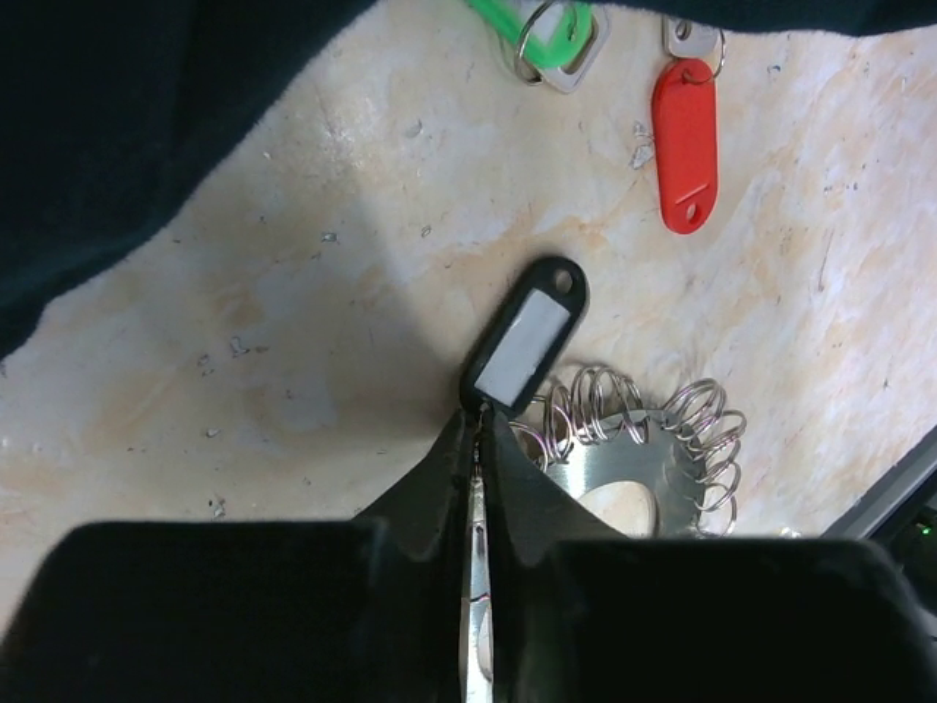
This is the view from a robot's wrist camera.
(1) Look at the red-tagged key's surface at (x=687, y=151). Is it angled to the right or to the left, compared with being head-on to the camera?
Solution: Right.
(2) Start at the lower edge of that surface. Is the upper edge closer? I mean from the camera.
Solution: Yes.
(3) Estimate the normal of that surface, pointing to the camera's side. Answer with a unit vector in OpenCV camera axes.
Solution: [0.45, 0.42, -0.79]
